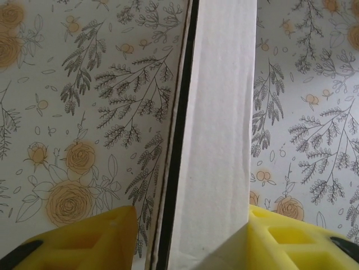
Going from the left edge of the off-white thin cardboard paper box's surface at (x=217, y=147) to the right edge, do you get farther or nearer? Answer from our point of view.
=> farther
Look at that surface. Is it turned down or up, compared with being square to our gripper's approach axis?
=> up
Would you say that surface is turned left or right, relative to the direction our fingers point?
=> right
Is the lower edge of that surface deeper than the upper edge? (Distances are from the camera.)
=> no
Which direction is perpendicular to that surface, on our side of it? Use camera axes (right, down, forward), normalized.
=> (0.14, -0.24, -0.96)
